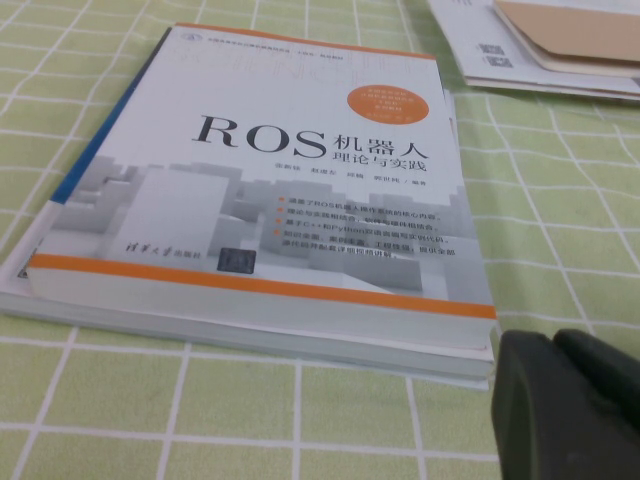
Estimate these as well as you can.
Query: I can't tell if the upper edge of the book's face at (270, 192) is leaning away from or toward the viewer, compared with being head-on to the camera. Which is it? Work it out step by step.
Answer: Normal (right, down, forward): x=0.05, y=-0.76, z=-0.65
Result: Away from the viewer.
